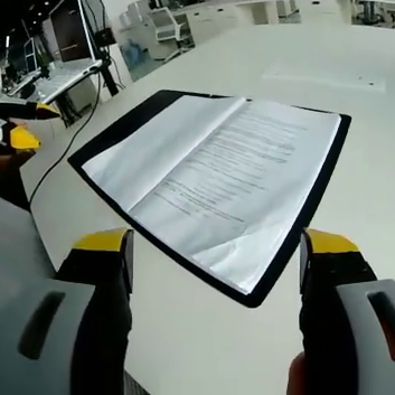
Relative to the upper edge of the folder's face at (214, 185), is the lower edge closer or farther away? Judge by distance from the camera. Closer.
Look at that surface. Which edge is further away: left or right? The left edge.
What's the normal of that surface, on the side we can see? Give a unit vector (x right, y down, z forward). (-0.29, -0.64, -0.71)
